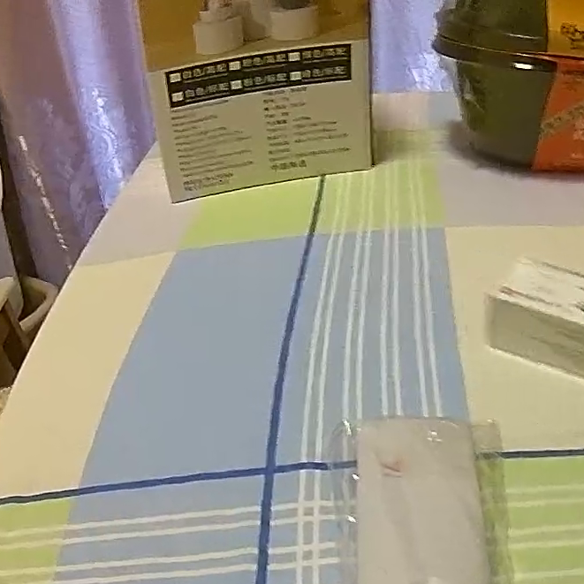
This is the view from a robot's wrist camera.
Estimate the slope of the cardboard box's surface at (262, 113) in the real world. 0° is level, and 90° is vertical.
89 degrees

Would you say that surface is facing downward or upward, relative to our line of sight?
Down

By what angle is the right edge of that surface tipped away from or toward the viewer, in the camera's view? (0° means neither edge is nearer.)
Away by 4 degrees

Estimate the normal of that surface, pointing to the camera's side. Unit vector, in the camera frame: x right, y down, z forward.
x=0.13, y=0.51, z=-0.85

